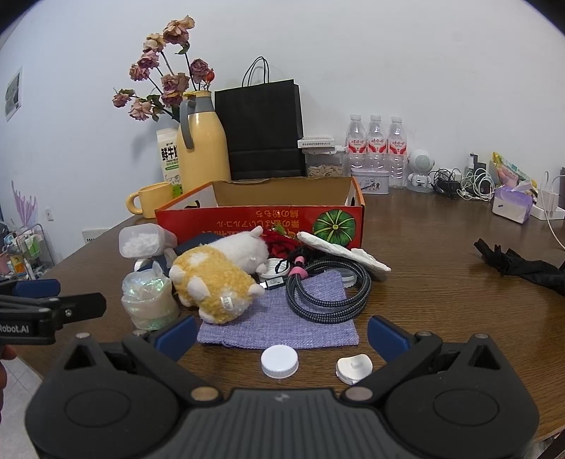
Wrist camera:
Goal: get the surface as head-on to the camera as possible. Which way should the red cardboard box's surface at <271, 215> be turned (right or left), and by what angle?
turn it 14° right
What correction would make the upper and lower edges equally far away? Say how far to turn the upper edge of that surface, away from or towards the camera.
turn it 21° away from the camera
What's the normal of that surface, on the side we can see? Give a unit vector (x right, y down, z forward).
x=-0.19, y=0.39, z=-0.90
